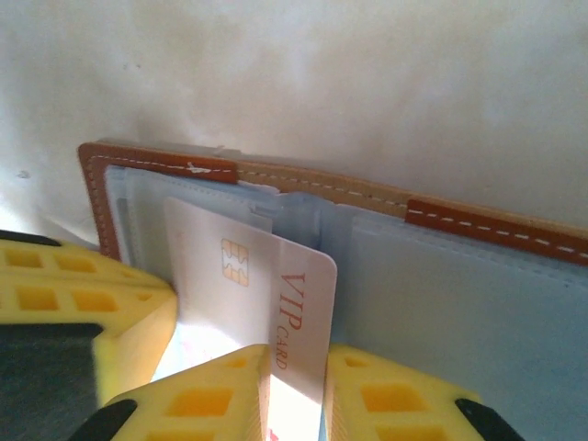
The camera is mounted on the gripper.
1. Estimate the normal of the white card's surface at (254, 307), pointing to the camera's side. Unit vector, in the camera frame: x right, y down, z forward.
x=-0.52, y=0.31, z=-0.79
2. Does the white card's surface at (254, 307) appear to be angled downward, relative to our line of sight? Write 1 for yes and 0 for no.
1
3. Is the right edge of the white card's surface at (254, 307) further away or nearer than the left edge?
nearer
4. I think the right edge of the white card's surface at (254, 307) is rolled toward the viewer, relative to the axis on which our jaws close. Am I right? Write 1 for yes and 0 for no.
1
